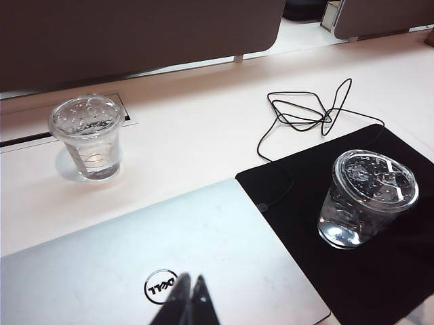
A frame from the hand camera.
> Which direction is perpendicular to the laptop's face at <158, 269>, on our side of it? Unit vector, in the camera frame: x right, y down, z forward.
(0.09, -0.69, -0.72)
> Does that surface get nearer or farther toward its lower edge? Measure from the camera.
Nearer
